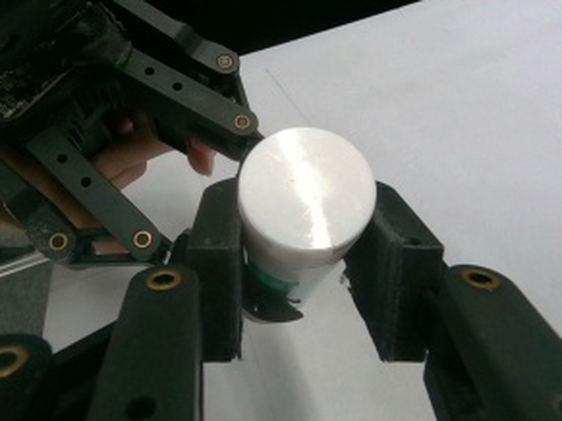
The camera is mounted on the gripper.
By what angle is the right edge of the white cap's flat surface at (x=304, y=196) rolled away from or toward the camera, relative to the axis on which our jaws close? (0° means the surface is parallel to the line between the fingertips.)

0°.

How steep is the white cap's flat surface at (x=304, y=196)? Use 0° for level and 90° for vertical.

26°.

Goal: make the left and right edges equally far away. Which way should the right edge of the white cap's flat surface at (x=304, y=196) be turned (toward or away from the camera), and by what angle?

Turn it 7° toward the camera.

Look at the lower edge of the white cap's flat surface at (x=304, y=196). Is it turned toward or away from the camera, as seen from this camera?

Toward.

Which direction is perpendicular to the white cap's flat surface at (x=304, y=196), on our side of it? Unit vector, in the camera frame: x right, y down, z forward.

[0.05, -0.40, -0.91]

